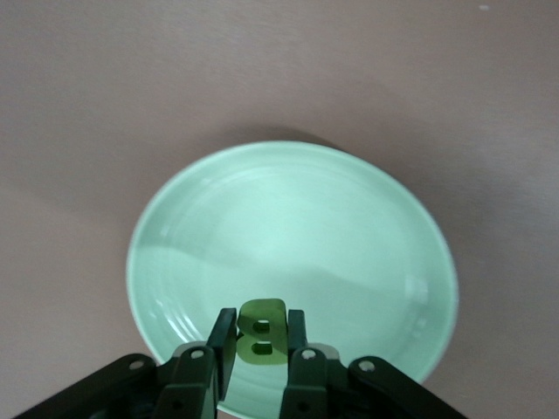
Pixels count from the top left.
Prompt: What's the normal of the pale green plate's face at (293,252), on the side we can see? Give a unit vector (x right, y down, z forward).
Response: [-0.12, 0.31, -0.94]

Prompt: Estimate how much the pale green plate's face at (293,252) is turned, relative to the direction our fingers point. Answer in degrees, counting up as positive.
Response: -14

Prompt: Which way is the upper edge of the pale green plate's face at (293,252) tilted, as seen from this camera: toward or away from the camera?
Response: toward the camera

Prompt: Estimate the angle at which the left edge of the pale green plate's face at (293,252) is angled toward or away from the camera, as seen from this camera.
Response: away from the camera by 5 degrees

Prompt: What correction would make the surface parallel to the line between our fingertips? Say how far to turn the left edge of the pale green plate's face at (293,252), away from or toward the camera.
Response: turn it toward the camera by 6 degrees

